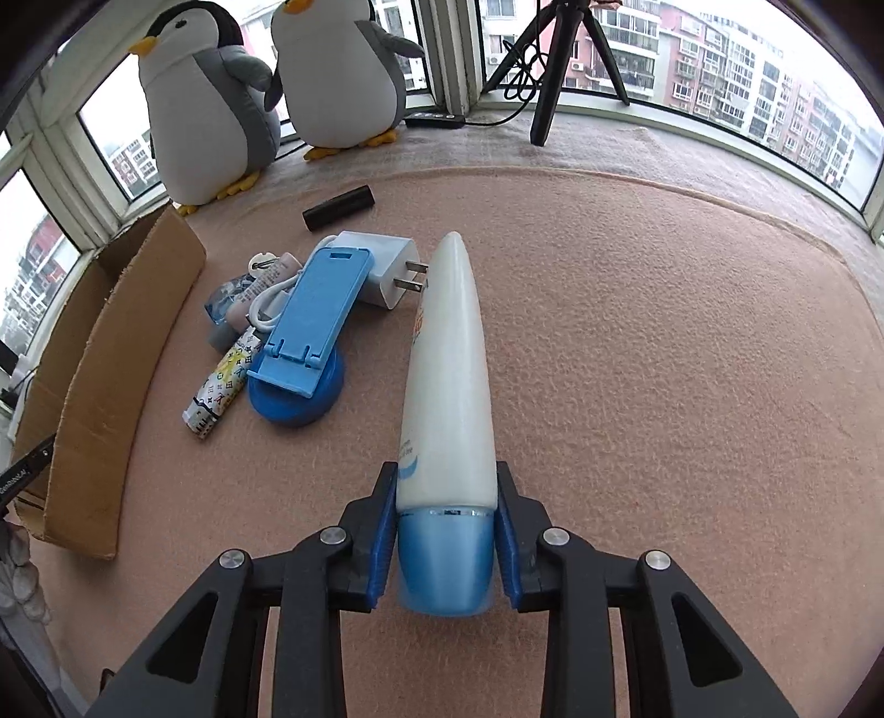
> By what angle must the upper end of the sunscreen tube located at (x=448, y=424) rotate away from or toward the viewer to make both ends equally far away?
turn it 35° toward the viewer
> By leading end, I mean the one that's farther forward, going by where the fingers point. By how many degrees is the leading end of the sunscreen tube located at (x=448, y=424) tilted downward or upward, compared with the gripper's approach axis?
44° up
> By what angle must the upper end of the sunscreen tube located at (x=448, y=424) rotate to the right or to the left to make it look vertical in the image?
turn it 1° left
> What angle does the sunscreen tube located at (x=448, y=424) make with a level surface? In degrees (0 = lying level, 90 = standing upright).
4°
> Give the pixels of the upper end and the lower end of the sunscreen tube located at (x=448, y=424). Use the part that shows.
(x=450, y=231) and (x=444, y=616)
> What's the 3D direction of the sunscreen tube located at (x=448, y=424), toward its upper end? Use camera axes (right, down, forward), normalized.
[0.02, -0.81, 0.58]
